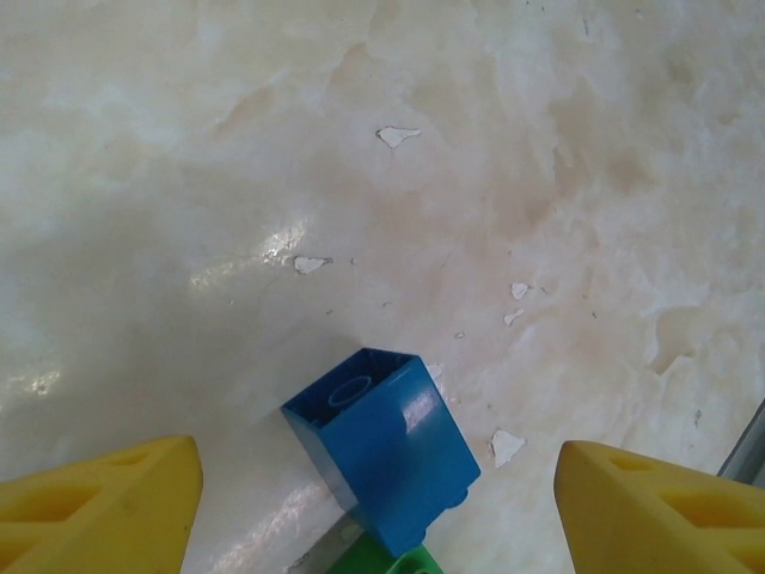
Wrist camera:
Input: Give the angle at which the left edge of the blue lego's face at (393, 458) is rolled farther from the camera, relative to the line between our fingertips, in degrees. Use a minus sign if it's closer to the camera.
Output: -26
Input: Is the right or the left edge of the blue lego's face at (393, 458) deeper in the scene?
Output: the right edge
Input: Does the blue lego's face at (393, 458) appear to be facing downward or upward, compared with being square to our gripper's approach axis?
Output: upward
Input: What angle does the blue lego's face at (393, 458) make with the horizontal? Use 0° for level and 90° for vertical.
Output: 4°
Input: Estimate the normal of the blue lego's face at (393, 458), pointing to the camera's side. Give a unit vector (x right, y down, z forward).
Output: [0.44, 0.01, -0.90]
